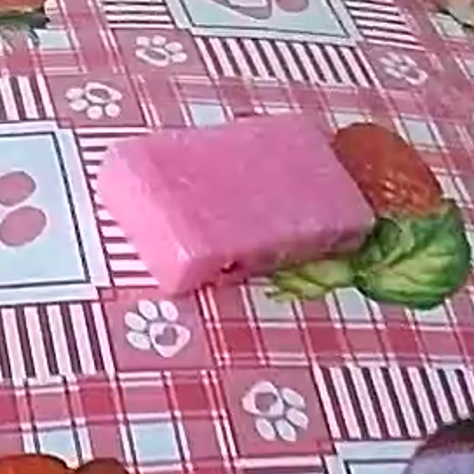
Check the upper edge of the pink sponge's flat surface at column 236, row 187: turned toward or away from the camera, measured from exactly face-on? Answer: away from the camera
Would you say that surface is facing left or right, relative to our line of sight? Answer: right
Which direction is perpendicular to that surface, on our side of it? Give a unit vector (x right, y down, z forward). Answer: [0.30, -0.60, -0.74]
